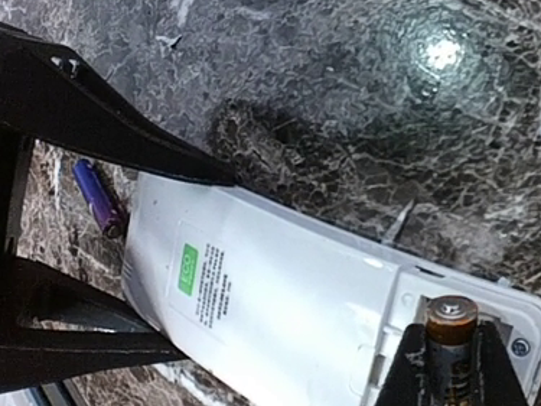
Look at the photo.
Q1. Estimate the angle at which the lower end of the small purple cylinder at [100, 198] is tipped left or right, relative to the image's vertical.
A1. 29° right.

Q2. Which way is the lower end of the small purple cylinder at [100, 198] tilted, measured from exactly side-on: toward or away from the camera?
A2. Toward.

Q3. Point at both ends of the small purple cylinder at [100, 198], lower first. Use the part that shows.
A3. [122, 236] and [79, 159]

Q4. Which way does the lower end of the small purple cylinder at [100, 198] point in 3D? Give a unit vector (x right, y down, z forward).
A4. (0.60, 0.64, -0.48)

